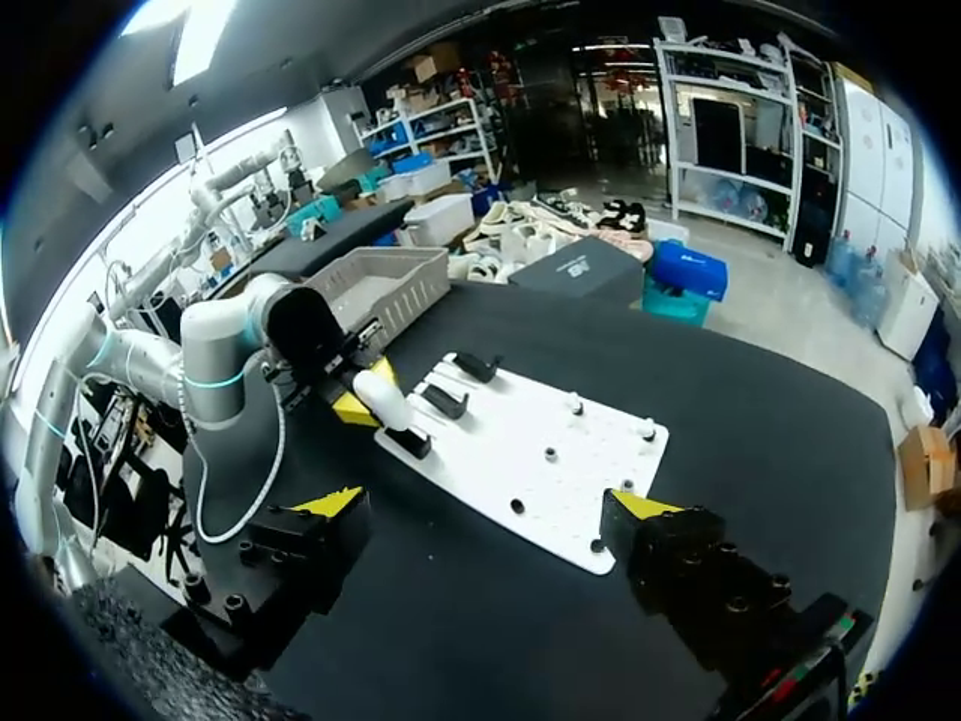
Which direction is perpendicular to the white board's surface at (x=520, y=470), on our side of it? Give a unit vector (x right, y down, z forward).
(-0.25, -0.71, -0.66)
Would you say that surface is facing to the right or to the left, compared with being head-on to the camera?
left
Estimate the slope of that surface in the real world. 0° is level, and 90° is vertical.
0 degrees
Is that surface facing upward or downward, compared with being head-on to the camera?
up
